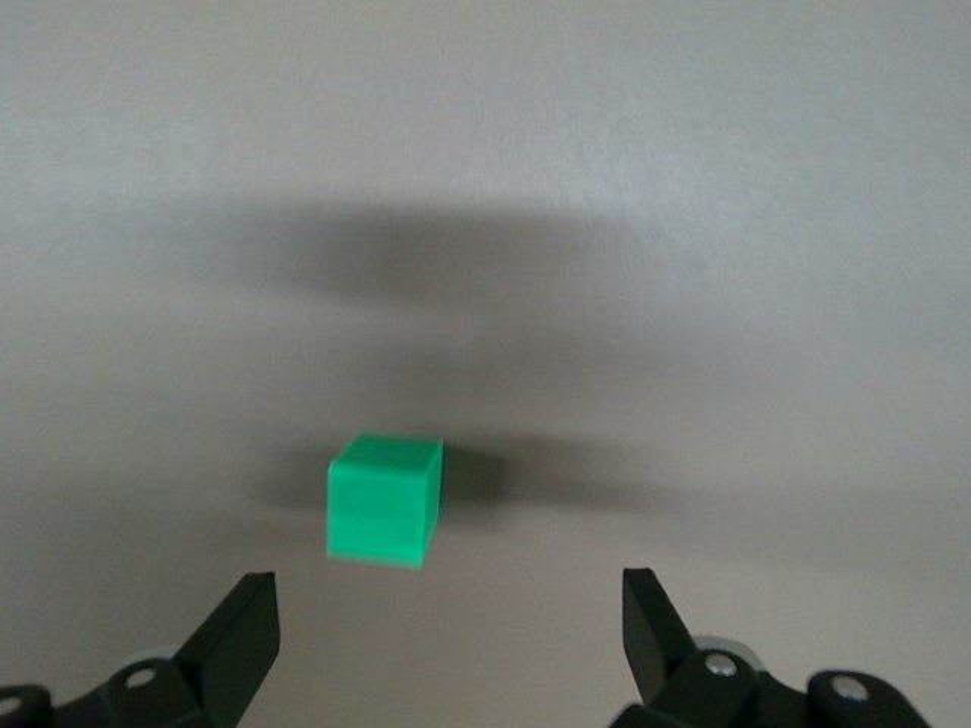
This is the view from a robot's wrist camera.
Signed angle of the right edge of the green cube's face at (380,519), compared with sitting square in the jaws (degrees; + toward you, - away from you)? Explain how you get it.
Normal (right, down, forward): [-0.07, 0.15, -0.99]
Line between the fingertips: [1.00, -0.01, 0.00]
Result: 4

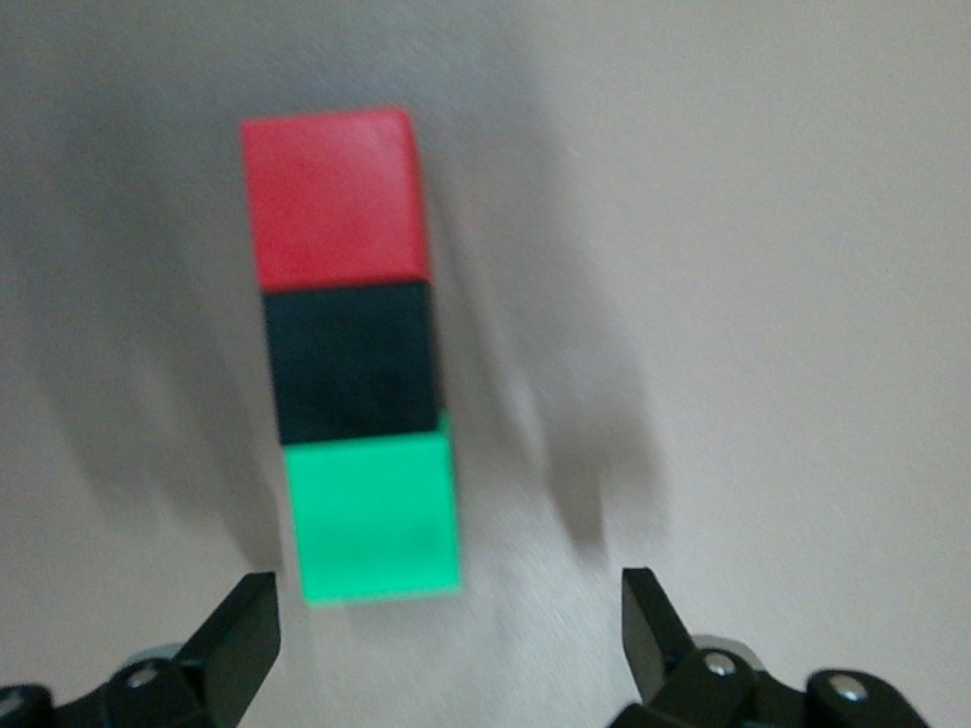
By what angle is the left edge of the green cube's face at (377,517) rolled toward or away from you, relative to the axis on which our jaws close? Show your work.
Normal (right, down, forward): [0.03, 0.06, -1.00]
Line between the fingertips: [1.00, -0.01, 0.00]
Result: 2 degrees toward me

